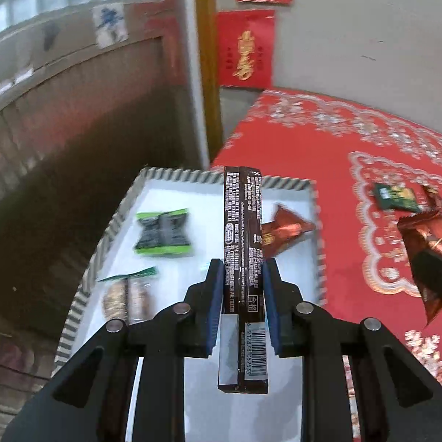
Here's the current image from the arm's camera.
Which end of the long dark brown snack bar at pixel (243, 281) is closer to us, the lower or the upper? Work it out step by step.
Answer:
Ends: lower (242, 394); upper (243, 167)
Axis, upper to lower (right, down, forward): x=-0.05, y=0.88, z=-0.46
Result: the lower end
